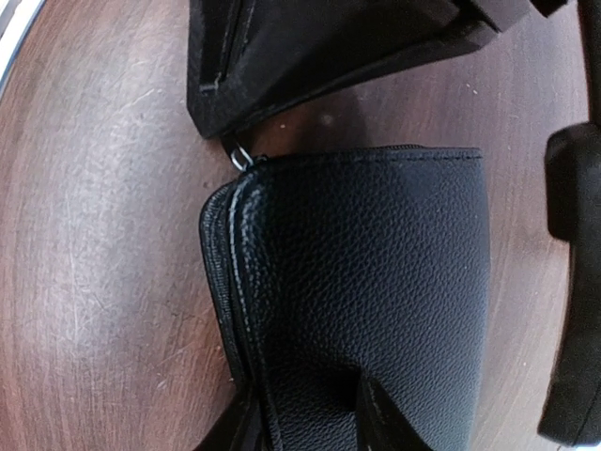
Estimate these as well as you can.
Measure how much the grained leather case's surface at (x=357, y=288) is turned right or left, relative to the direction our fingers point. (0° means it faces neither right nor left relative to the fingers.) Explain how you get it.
Normal (right, down, forward): [0.35, 0.03, -0.94]
Fingers: [0.02, -0.41, 0.91]
Result: Right by 24°
